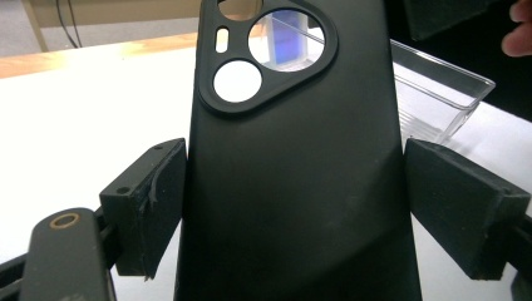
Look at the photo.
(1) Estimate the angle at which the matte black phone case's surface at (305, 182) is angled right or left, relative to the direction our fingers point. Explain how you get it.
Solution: Normal (right, down, forward): [-0.05, -0.21, -0.98]
Fingers: [0.00, -0.30, 0.95]
Result: 3 degrees left
